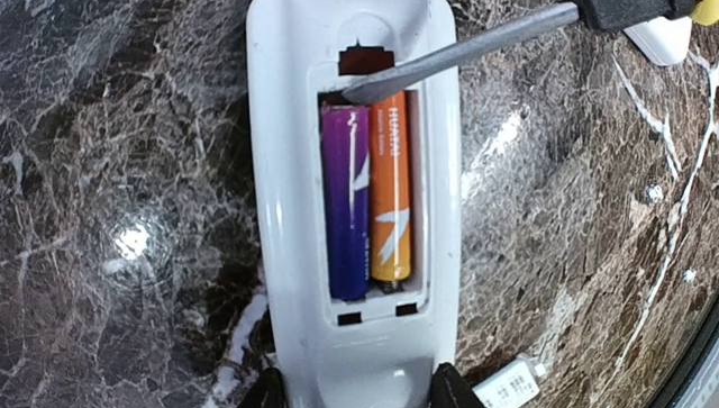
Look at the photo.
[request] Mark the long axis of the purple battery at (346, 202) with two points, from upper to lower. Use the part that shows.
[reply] (343, 105) and (350, 299)
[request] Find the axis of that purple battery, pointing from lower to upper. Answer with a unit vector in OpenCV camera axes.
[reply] (-0.03, -0.98, -0.20)
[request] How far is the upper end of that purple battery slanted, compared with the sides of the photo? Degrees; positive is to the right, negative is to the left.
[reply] -2
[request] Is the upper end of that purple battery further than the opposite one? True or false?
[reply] false
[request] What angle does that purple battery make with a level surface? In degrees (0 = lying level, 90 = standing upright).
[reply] 1 degree
